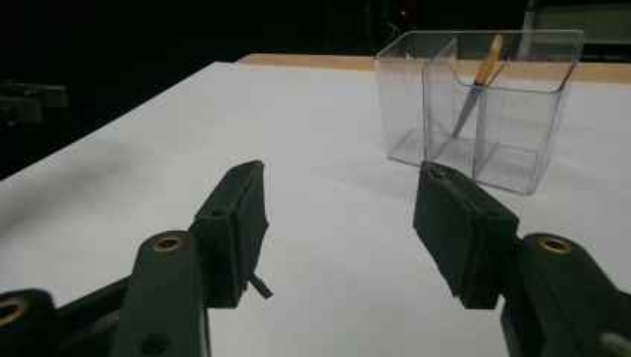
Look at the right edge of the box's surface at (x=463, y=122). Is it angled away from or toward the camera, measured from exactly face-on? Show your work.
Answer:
Normal (right, down, forward): (-0.63, 0.61, -0.48)
Result: toward the camera
